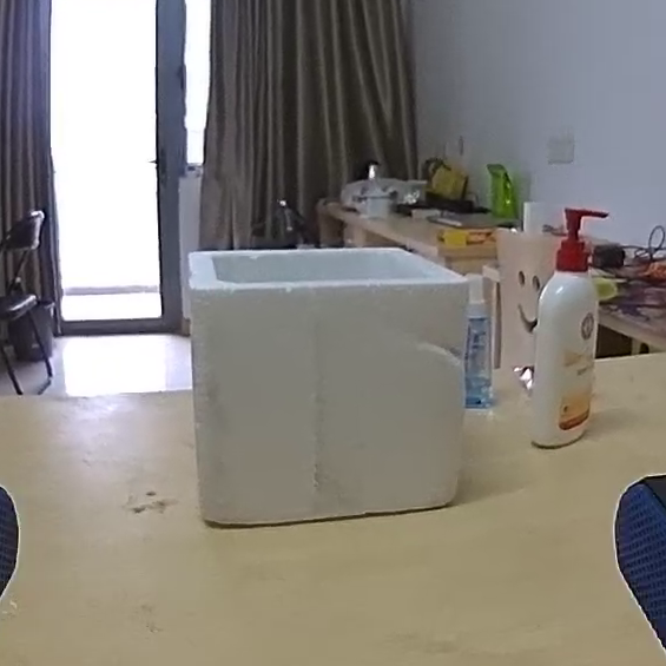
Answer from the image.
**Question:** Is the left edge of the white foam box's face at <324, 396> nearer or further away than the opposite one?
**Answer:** nearer

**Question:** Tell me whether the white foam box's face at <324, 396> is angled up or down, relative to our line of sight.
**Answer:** down

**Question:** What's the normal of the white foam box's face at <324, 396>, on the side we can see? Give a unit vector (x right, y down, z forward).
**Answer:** x=0.20, y=0.24, z=-0.95

